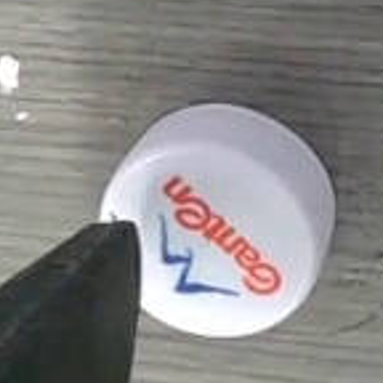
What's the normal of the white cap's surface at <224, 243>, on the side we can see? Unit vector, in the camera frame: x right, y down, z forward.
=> (-0.28, 0.44, -0.85)
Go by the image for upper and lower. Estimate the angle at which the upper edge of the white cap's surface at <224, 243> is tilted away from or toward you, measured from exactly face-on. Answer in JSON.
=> {"direction": "toward", "degrees": 30}
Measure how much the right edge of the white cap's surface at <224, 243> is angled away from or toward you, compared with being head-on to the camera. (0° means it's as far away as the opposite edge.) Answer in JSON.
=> {"direction": "toward", "degrees": 17}
